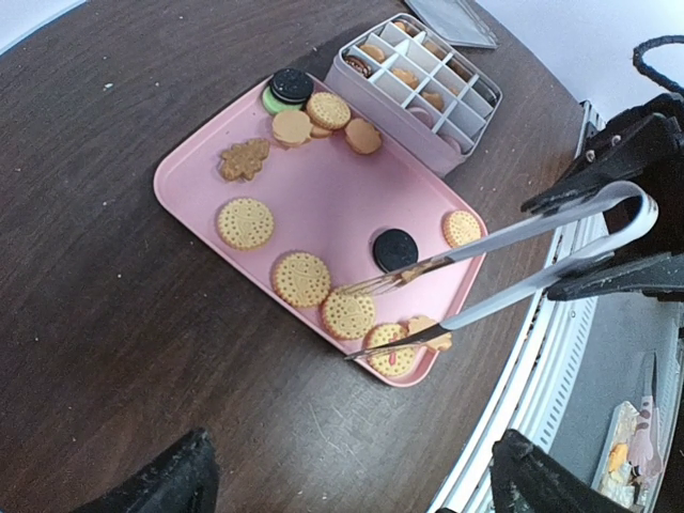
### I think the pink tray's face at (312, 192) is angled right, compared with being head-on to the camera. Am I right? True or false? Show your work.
Normal (right, down, forward): x=0.34, y=-0.30, z=-0.89
Result: True

